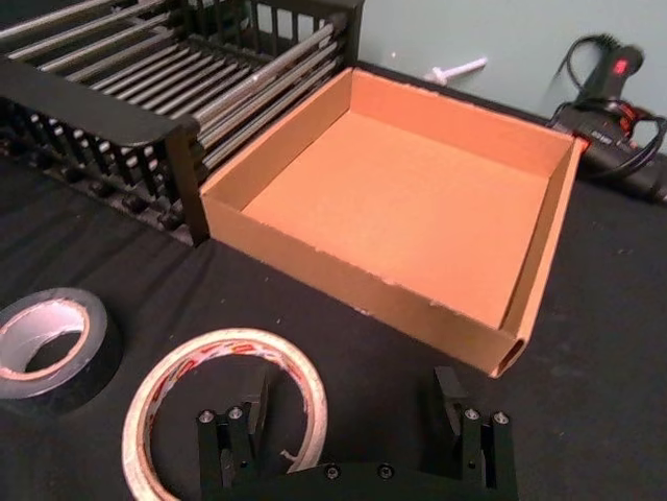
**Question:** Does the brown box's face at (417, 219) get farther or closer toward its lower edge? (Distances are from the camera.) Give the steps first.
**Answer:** Normal (right, down, forward): x=0.04, y=-0.66, z=-0.75
Result: Closer.

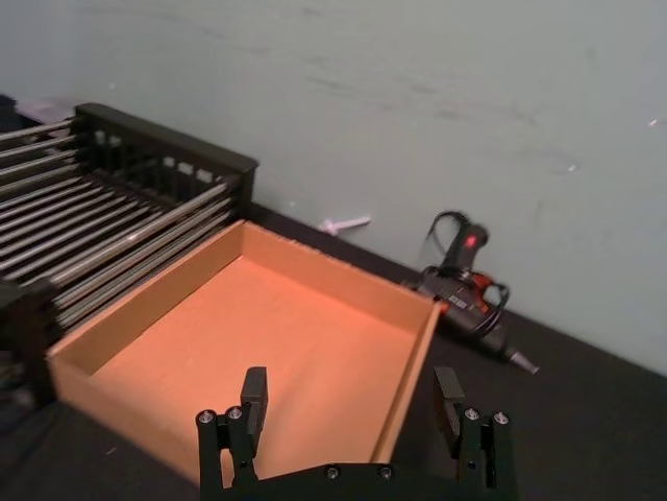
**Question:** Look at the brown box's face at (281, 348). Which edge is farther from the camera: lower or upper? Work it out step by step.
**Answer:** Normal (right, down, forward): x=0.20, y=-0.82, z=-0.54
Result: Upper.

